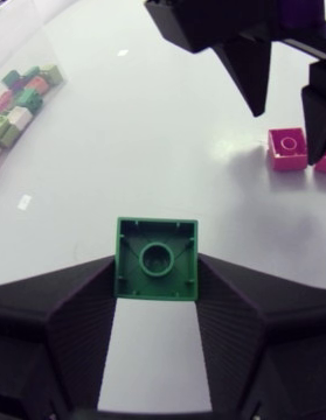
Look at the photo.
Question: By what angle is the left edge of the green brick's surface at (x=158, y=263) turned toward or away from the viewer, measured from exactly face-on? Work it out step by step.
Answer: Normal (right, down, forward): x=0.04, y=-0.32, z=-0.95
Result: 1° toward

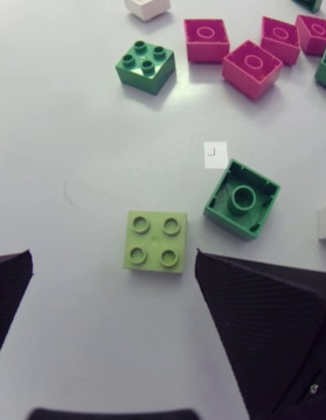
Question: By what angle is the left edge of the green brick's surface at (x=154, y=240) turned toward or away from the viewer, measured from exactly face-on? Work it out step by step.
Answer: Normal (right, down, forward): x=-0.07, y=-0.21, z=-0.98
Result: 6° away

